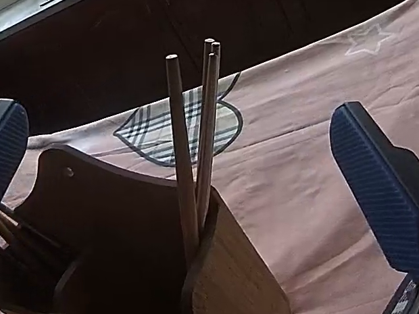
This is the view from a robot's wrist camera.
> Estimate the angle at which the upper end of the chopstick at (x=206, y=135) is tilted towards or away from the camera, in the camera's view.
towards by 31°
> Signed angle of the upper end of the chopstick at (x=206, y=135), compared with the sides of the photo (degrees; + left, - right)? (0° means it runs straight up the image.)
-4
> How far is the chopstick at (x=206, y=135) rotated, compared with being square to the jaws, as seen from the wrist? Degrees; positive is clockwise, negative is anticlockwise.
1
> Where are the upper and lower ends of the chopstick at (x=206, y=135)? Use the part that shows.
(x=212, y=38) and (x=199, y=231)
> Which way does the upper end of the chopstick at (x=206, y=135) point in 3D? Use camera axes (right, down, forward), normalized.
[0.06, -0.85, -0.53]
